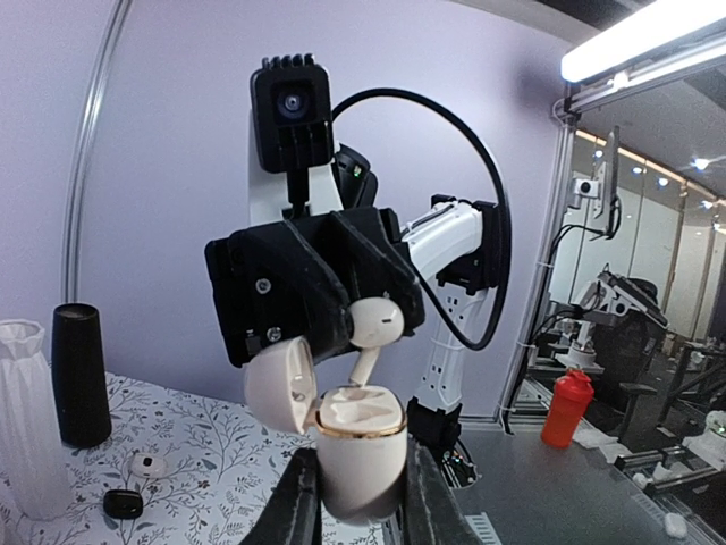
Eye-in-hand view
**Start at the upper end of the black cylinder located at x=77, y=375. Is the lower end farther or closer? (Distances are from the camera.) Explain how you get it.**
Ends: lower x=88, y=447; upper x=72, y=303
Axis, upper to lower (right, down, forward): (-0.11, 0.99, 0.11)
Result: farther

